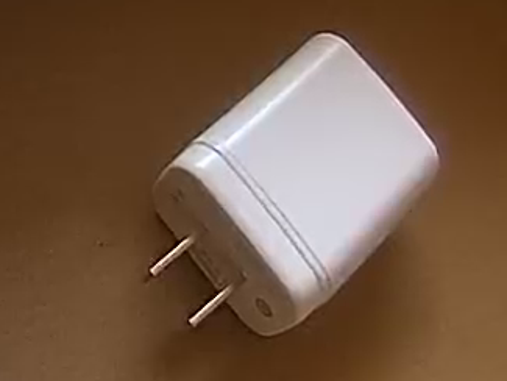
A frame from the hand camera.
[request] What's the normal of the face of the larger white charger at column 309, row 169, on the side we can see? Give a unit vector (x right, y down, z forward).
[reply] (0.39, -0.34, -0.86)
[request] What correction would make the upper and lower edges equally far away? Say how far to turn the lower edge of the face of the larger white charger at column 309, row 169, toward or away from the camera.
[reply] turn it 24 deg away from the camera
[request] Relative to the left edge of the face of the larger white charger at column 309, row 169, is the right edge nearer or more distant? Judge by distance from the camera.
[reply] more distant
